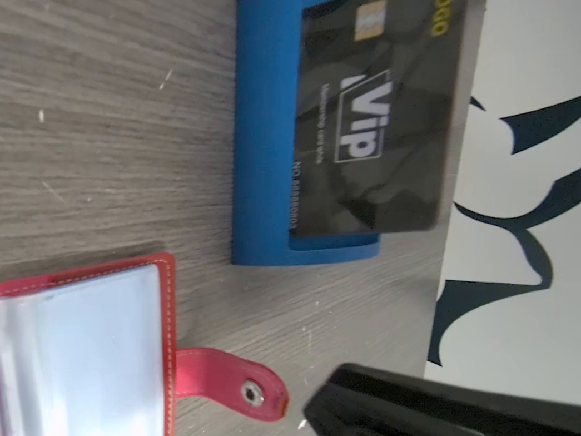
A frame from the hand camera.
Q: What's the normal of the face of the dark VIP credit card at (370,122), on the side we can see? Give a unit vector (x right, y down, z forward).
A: (0.05, 0.07, -1.00)
